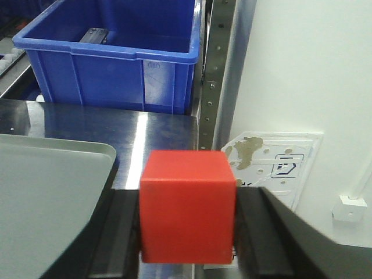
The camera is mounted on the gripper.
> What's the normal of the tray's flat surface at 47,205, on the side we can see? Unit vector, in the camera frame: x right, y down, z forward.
x=0.08, y=-0.80, z=-0.60
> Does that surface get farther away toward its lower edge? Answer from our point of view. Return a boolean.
false
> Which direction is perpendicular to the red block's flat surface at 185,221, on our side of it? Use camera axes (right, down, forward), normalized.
x=0.04, y=0.30, z=-0.95
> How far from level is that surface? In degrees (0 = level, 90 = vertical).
72°
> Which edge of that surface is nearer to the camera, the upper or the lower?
upper
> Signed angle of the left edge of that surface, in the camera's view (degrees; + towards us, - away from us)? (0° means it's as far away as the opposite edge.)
2
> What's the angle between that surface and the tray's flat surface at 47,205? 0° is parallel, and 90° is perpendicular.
70°
